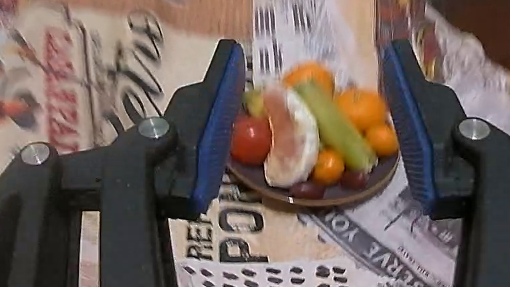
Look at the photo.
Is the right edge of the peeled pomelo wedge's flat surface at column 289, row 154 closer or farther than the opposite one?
Closer
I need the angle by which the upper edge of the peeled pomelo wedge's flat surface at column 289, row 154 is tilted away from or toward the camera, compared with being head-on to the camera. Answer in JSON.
{"direction": "away", "degrees": 13}
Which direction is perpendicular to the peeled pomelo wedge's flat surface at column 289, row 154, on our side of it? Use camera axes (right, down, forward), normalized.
x=-0.41, y=-0.24, z=-0.88
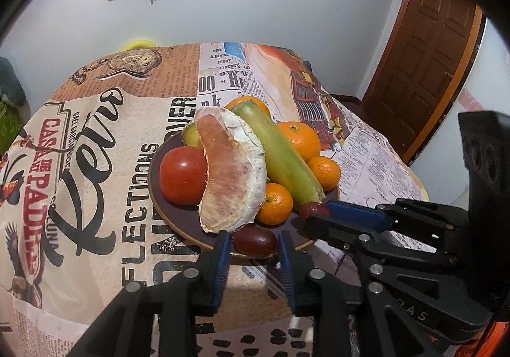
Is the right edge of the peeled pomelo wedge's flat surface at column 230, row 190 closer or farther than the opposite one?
Closer
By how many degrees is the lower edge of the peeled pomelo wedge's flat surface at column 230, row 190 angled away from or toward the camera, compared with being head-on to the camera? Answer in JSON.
{"direction": "toward", "degrees": 14}
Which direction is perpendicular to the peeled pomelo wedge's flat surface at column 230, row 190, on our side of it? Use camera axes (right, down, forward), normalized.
x=-0.24, y=-0.28, z=-0.93
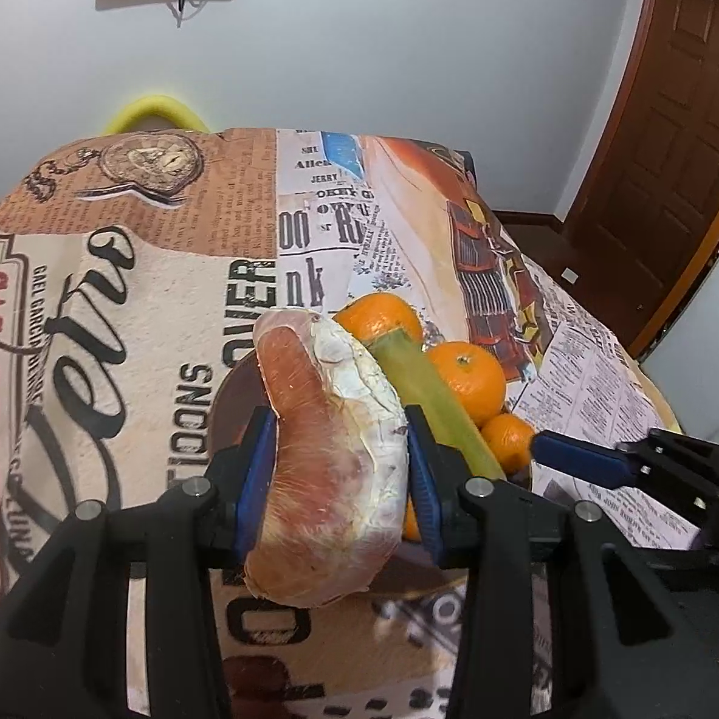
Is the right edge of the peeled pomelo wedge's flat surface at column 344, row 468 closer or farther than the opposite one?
Closer
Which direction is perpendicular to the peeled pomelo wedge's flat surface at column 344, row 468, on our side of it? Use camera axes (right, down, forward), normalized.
x=-0.34, y=-0.41, z=-0.85
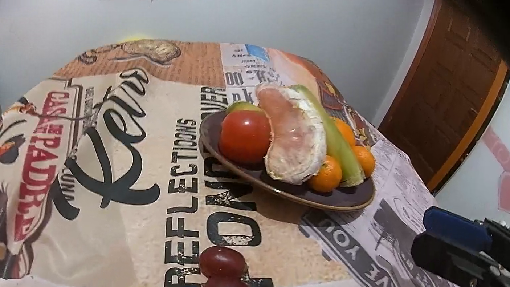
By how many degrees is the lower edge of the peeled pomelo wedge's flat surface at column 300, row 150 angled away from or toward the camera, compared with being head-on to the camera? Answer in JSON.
{"direction": "toward", "degrees": 29}
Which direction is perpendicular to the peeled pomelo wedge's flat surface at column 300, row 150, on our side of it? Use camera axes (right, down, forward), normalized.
x=-0.17, y=-0.51, z=-0.84
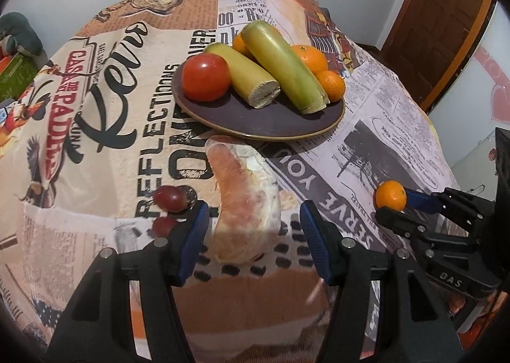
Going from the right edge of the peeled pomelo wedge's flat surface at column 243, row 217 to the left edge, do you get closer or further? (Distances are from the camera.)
Further
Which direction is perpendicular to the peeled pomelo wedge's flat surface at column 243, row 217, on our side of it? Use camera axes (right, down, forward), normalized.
x=-0.27, y=-0.37, z=-0.89
